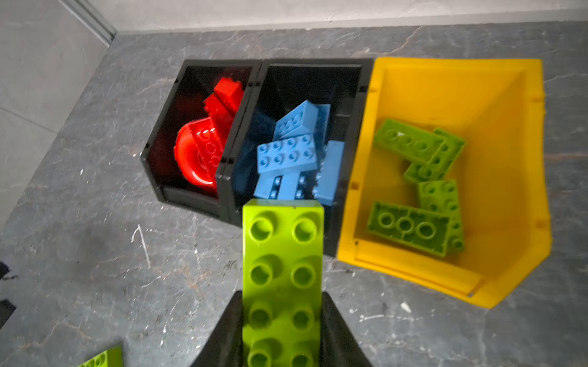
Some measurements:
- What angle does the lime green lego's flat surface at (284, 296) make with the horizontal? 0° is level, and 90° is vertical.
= 22 degrees
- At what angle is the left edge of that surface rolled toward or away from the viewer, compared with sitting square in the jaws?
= Away from the viewer by 3 degrees
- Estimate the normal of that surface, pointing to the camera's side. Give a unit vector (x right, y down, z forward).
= (0.02, -0.02, -1.00)
